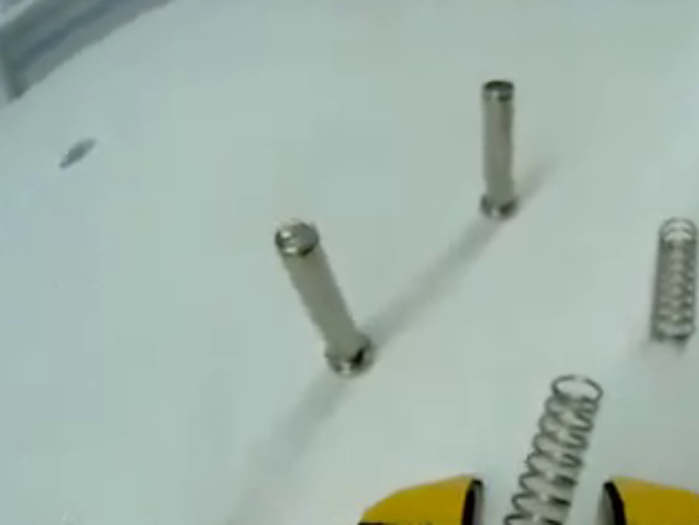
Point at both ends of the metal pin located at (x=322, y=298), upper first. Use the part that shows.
(x=288, y=223) and (x=359, y=371)
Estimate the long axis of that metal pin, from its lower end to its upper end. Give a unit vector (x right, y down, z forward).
(-0.25, -0.67, -0.70)
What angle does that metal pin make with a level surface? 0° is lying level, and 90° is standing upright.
90°.
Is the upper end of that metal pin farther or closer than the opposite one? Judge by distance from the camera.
Closer.
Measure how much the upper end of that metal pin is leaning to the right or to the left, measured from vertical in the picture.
To the left by 26°.
